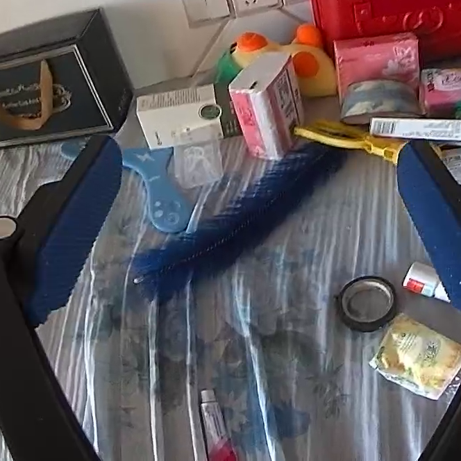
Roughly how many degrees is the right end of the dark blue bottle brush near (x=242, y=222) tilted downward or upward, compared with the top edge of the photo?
38 degrees up.
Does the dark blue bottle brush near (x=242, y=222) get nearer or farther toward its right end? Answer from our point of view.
Farther.
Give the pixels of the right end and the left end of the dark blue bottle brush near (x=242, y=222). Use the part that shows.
(x=338, y=142) and (x=142, y=294)
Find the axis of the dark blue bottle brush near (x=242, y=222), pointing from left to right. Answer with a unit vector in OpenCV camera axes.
x=0.76, y=-0.61, z=0.22
